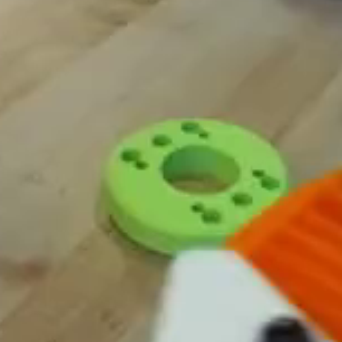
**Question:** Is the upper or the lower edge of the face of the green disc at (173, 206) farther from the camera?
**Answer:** the upper edge

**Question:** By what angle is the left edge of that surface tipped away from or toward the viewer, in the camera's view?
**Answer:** 3 deg toward the viewer

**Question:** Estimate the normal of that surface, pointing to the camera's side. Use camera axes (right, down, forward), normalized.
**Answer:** (0.03, -0.76, -0.65)

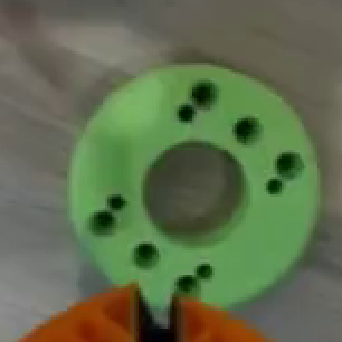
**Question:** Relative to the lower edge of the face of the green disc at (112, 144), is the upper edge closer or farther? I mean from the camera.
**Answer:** closer

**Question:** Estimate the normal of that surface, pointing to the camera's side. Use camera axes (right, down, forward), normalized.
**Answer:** (0.05, 0.19, -0.98)

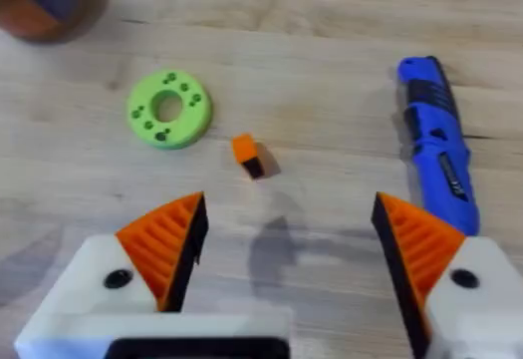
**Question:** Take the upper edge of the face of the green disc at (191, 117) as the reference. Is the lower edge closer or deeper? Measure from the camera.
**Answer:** closer

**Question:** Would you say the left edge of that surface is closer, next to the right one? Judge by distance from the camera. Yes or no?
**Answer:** no

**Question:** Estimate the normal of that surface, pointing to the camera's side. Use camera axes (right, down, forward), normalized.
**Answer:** (-0.11, -0.16, -0.98)

